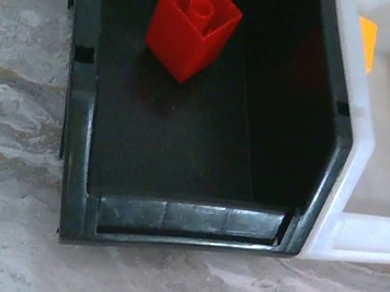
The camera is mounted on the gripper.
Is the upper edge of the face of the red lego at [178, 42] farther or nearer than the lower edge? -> nearer
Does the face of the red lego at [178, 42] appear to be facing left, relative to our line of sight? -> yes
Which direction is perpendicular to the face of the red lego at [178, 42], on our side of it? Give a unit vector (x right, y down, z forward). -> (-0.63, 0.57, -0.53)
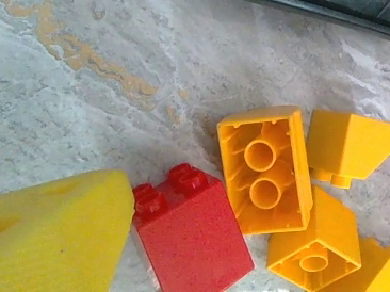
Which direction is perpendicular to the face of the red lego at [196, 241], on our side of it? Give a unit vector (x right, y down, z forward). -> (0.27, 0.15, -0.95)
